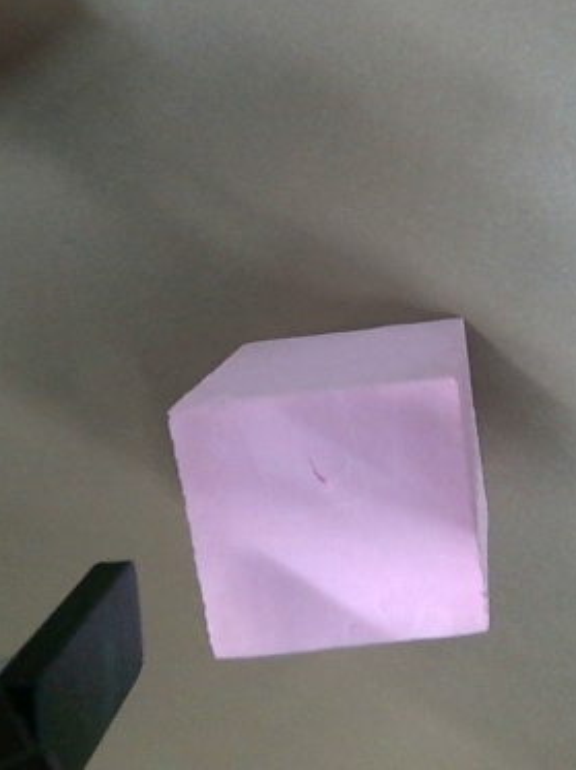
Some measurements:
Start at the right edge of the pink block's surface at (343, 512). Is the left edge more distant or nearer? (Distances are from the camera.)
More distant
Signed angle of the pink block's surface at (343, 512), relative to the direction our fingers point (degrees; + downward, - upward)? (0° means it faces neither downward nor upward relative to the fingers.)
1
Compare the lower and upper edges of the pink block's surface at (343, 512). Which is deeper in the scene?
Lower
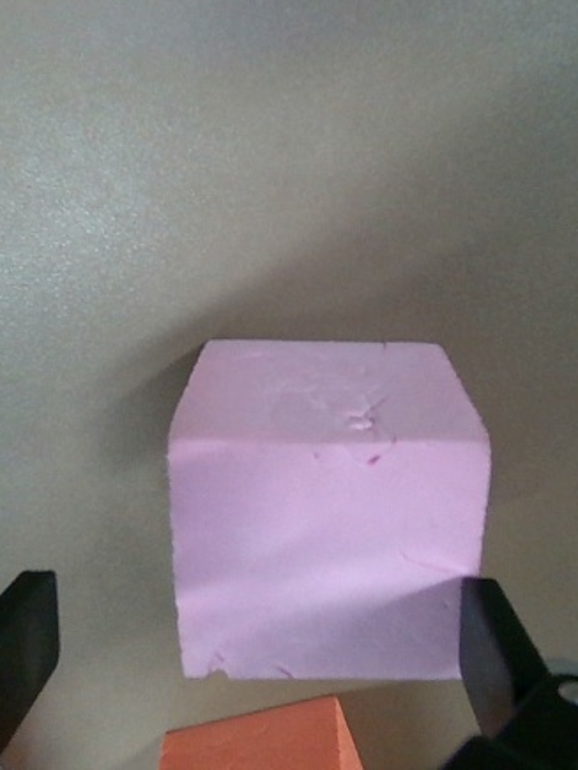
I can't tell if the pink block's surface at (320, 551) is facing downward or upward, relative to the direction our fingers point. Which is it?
Down
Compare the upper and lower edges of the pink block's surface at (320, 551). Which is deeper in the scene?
Lower
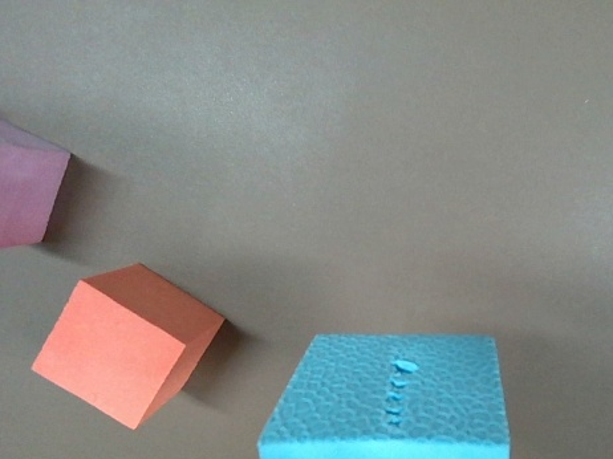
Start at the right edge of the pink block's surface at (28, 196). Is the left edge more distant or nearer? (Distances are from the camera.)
Nearer
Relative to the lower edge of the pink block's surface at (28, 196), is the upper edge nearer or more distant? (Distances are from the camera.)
Nearer
